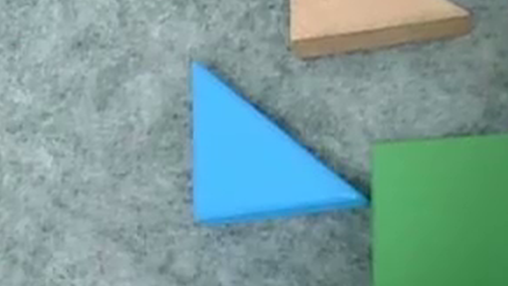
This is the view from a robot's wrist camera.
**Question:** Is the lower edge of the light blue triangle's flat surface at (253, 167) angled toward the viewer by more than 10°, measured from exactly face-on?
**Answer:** yep

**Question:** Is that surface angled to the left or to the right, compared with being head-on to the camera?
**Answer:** to the left

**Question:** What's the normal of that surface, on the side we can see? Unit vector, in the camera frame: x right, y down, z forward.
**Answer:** x=-0.17, y=-0.38, z=-0.91

